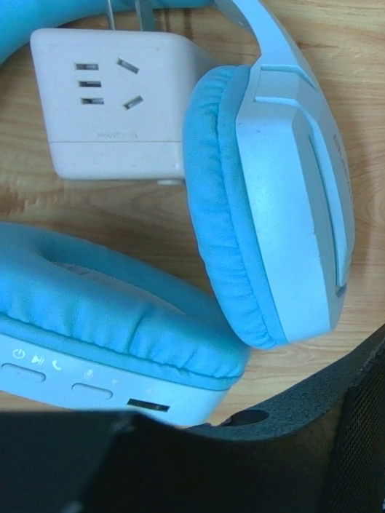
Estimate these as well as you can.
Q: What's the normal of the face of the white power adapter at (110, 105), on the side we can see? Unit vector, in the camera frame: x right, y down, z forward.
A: (-0.33, 0.14, -0.93)
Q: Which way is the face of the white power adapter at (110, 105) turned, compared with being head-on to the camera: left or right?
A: Left
